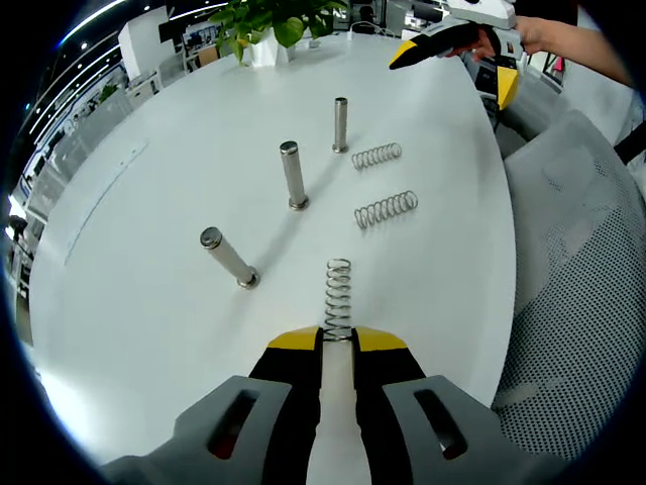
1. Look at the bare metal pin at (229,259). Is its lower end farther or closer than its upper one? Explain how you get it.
Ends: lower (256,286); upper (204,230)
Axis, upper to lower (right, down, forward): x=0.04, y=0.49, z=0.87
Result: farther
